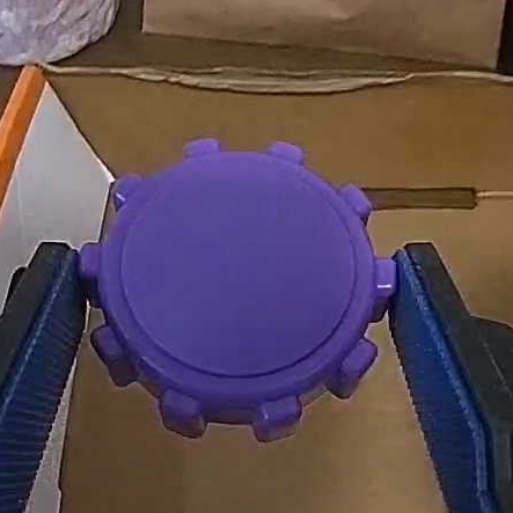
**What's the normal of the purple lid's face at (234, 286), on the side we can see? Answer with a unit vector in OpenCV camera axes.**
[0.00, -0.39, -0.92]

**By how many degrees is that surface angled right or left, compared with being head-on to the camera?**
left by 1 deg

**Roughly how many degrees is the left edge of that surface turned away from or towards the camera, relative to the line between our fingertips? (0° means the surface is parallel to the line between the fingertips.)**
away by 2 deg

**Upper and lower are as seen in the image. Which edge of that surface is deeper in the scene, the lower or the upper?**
upper

